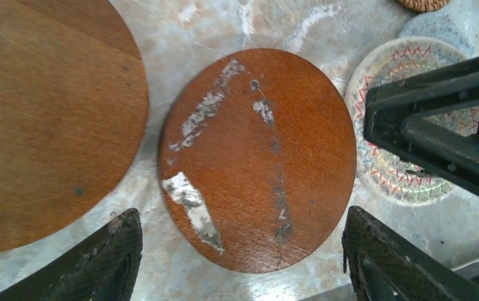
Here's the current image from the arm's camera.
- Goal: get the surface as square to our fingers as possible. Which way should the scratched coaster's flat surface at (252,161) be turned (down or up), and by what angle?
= Turn it 28° down.
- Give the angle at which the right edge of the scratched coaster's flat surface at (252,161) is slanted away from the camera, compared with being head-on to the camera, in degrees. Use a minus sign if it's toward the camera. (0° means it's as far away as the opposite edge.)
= 28
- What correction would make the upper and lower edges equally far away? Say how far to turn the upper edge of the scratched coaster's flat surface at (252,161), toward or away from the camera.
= Turn it 7° away from the camera.
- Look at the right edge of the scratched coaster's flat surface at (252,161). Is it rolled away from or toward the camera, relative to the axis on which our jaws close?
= Away.
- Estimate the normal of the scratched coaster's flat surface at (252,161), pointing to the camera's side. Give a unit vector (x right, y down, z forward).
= [0.43, 0.08, -0.90]
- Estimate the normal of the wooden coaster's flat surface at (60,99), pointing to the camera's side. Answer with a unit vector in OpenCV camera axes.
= [0.42, 0.08, -0.90]
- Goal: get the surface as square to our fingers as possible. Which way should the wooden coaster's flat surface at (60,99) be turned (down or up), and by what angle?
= Turn it 27° down.
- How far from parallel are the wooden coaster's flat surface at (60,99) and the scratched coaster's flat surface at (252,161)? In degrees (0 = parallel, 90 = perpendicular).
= 0°.
